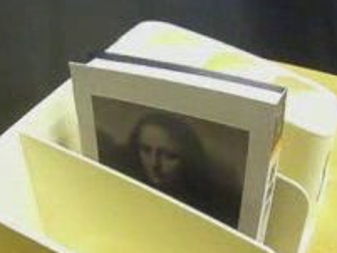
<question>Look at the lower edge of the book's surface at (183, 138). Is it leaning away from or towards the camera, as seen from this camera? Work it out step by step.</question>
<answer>Normal (right, down, forward): (-0.50, 0.37, -0.78)
Result: away</answer>
